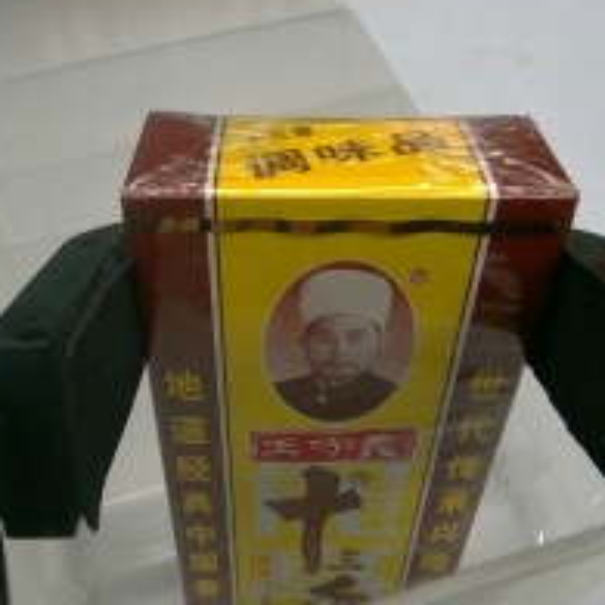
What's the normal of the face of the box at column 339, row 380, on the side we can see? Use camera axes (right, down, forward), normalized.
x=0.04, y=0.57, z=-0.82
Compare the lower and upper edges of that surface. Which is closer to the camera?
Upper.
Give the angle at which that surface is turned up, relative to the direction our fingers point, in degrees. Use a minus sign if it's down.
-11
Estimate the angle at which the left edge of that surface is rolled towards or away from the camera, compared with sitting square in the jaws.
0°.
